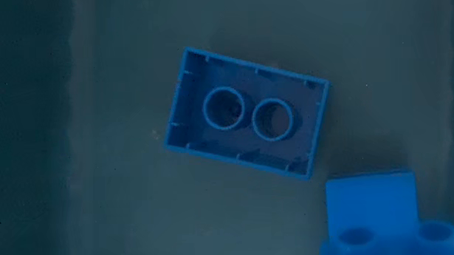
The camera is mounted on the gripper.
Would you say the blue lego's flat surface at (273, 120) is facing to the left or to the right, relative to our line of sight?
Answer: left
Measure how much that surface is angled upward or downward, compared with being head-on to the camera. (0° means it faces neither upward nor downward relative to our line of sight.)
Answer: 1° down
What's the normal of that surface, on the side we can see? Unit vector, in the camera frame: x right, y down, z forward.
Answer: (-0.26, 0.03, -0.97)
